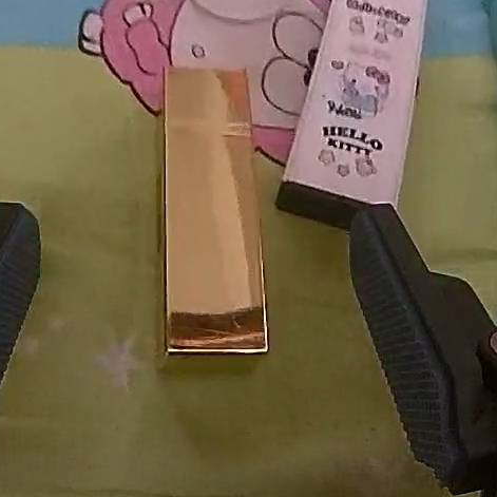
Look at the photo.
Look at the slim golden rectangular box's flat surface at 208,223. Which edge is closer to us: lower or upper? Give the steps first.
Normal (right, down, forward): (0.13, -0.34, -0.93)
Result: lower

